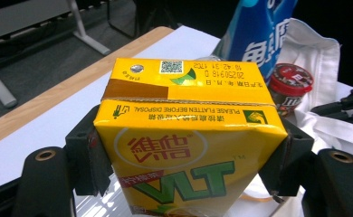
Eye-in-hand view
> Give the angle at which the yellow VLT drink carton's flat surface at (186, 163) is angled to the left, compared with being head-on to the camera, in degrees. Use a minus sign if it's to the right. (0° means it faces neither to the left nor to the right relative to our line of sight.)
-4
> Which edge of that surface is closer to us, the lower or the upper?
Upper.
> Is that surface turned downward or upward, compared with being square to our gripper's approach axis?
Down.
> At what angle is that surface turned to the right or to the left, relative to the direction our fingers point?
Left by 3°.
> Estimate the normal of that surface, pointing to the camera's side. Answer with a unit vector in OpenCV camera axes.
x=0.01, y=0.66, z=-0.75
